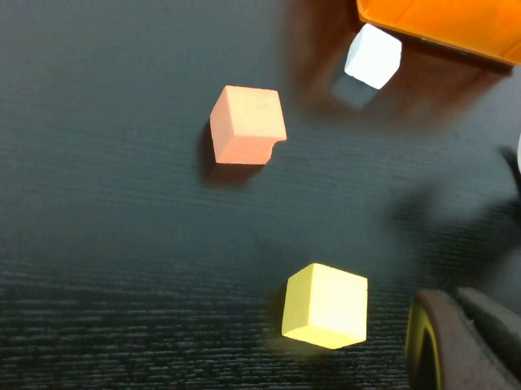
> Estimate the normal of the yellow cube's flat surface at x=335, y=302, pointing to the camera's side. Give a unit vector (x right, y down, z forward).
x=0.37, y=-0.43, z=-0.82
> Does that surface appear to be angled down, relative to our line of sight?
nope
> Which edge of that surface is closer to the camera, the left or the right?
left
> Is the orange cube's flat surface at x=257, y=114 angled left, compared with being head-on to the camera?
nope
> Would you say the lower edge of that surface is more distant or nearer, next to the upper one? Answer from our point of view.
nearer
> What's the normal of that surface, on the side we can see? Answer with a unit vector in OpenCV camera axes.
x=0.37, y=-0.43, z=-0.82
